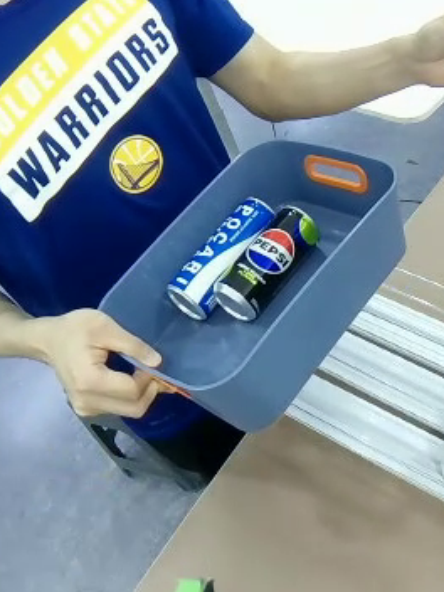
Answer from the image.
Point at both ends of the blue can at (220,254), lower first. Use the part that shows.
(178,308) and (263,201)

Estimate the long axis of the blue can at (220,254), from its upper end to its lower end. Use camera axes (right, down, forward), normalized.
[-0.58, 0.77, -0.27]

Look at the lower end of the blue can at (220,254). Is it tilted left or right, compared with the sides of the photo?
left

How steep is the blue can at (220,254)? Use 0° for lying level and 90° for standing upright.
3°

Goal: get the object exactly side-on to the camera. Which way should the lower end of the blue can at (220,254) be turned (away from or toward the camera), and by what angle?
turn it 19° away from the camera

